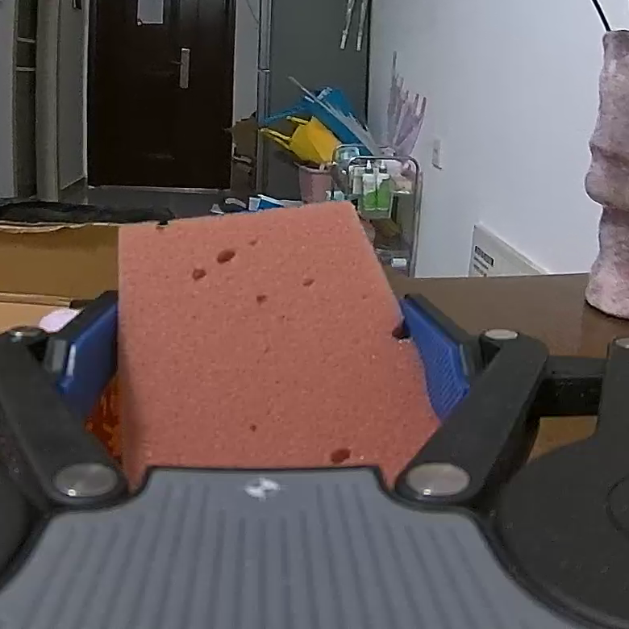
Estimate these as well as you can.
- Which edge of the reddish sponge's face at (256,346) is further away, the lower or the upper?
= The upper edge.
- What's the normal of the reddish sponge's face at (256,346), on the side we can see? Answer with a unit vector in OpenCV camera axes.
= (0.05, -0.59, -0.81)
